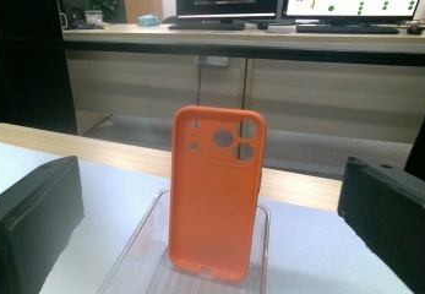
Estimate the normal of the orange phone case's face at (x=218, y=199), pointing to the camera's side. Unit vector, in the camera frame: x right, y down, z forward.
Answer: [-0.16, 0.22, -0.96]
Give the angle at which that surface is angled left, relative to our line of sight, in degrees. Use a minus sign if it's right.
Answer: 9
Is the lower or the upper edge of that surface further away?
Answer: lower
